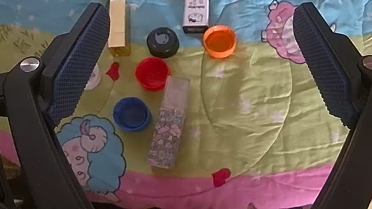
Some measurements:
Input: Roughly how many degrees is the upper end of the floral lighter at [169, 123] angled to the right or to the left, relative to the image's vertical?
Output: 12 degrees to the right
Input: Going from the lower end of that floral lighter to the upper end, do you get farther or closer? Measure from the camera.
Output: farther
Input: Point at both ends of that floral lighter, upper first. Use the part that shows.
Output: [179, 77] and [160, 168]
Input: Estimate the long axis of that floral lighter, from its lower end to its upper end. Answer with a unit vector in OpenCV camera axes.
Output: [0.17, -0.94, 0.29]
